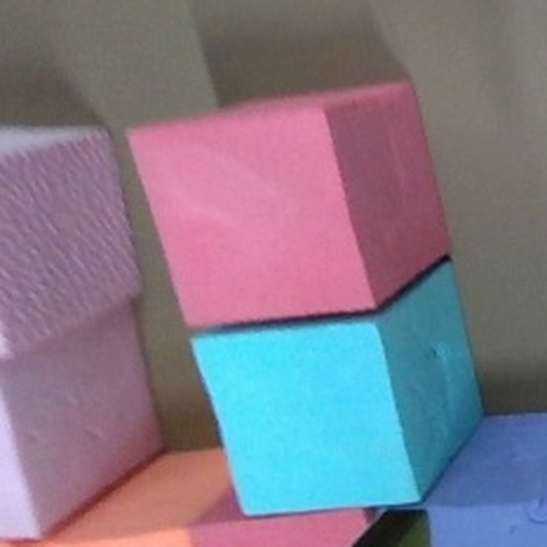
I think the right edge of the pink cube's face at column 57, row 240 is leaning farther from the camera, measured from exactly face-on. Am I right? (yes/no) Yes.
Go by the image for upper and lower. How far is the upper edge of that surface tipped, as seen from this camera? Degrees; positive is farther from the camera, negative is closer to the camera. 0
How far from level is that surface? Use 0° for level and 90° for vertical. 90°.
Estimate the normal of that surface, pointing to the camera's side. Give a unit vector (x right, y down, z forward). [0.86, 0.01, -0.52]
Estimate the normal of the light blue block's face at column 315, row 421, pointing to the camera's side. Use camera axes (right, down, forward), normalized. [-0.49, 0.32, -0.81]
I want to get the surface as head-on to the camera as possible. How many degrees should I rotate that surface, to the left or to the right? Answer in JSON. {"turn": "right", "degrees": 29}
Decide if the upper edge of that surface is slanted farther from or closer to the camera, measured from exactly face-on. Closer.
